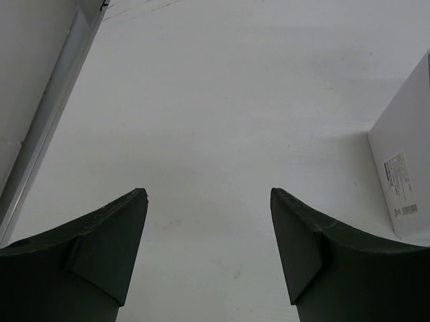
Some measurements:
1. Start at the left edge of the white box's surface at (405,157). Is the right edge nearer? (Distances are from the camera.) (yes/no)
yes
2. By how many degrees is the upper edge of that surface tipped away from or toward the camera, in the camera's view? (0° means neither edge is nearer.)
toward the camera by 5 deg
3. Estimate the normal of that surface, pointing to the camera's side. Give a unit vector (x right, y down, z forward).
[-0.99, 0.05, 0.11]
